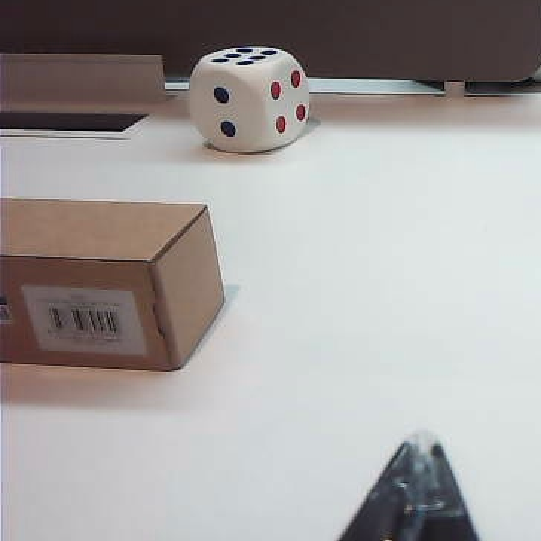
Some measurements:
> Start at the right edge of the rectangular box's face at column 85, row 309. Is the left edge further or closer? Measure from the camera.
further
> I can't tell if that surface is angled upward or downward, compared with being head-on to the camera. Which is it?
down
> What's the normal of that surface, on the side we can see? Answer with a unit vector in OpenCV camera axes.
(-0.32, 0.50, -0.81)
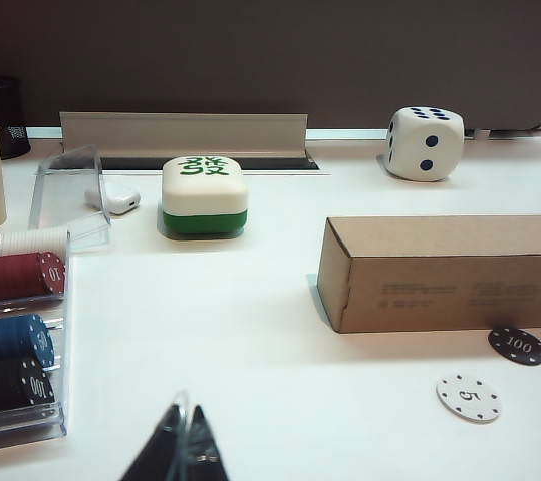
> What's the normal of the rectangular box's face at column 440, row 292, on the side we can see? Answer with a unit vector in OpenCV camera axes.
(0.16, 0.46, -0.87)
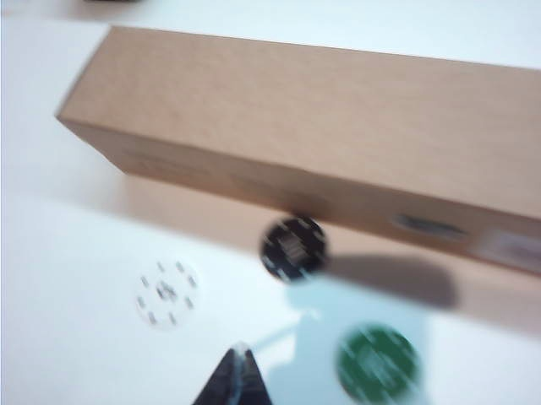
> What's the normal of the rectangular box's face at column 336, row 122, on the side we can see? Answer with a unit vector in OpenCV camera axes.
(-0.26, -0.29, -0.92)
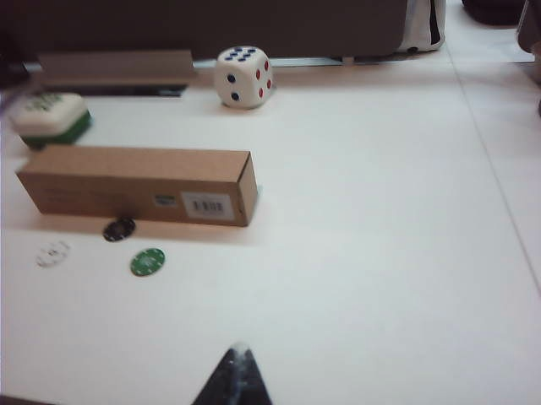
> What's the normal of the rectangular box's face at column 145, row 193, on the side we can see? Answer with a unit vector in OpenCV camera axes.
(-0.20, 0.63, -0.75)
